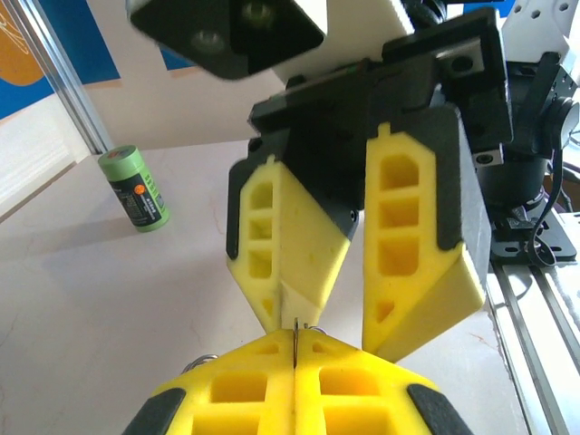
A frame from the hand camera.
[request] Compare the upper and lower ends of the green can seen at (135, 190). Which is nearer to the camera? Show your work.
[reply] Ends: upper (113, 149); lower (157, 228)
Axis, lower to upper (right, down, forward): x=-0.20, y=-0.77, z=-0.60
Result: The upper end
